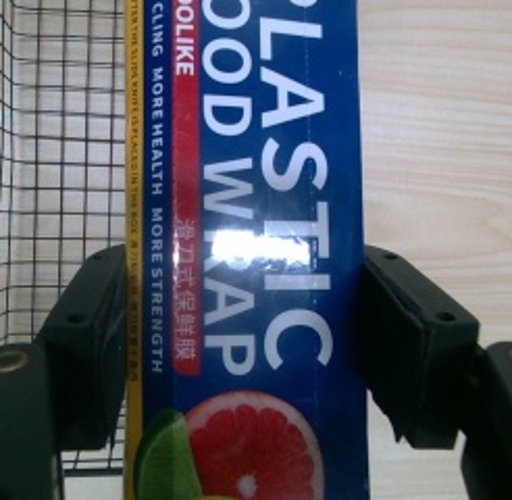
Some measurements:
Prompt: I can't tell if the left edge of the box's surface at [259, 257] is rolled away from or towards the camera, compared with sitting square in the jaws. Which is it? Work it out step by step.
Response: Normal (right, down, forward): x=0.29, y=-0.09, z=-0.95
Line between the fingertips: x=0.99, y=0.00, z=0.13
Result: towards

